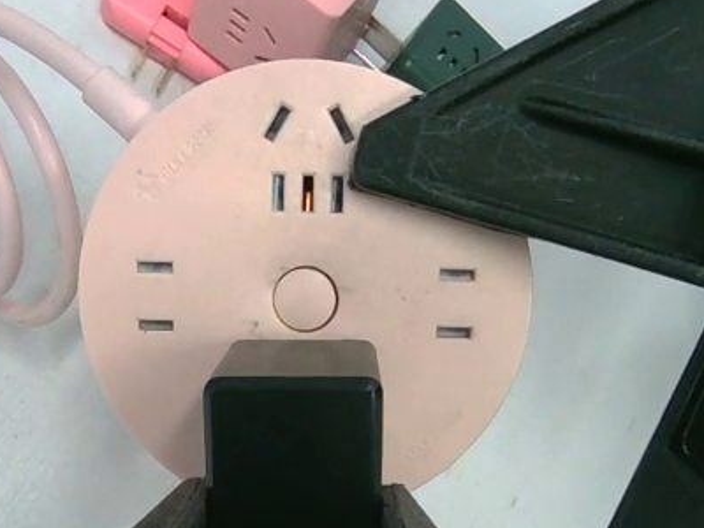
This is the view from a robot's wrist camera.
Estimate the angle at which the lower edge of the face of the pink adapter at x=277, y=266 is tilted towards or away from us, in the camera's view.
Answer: 0 degrees
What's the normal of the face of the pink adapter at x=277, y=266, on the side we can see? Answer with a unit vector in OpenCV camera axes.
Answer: [0.02, -0.01, -1.00]
